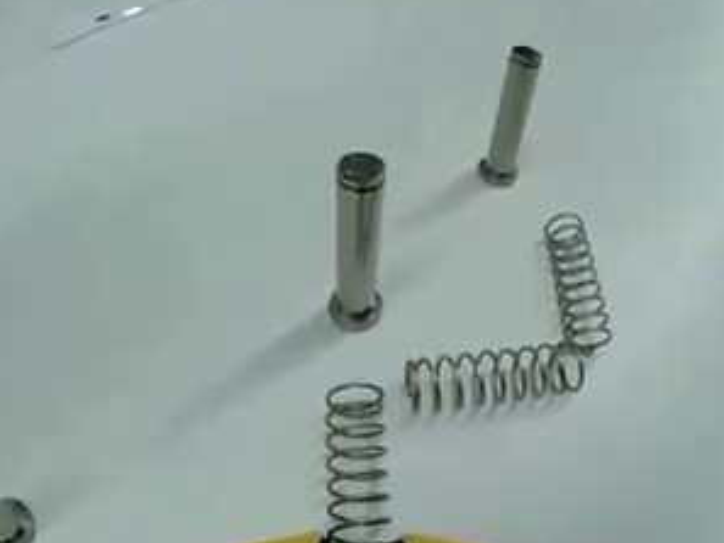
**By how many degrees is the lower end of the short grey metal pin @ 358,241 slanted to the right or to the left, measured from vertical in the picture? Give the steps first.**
Ends: lower 355,330; upper 361,152
Result: 2° left

